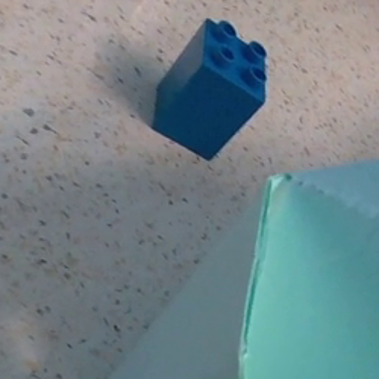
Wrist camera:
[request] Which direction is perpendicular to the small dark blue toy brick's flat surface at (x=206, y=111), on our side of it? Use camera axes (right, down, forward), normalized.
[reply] x=-0.06, y=0.70, z=-0.71
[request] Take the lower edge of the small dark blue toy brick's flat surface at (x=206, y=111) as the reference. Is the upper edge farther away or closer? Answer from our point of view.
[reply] Closer
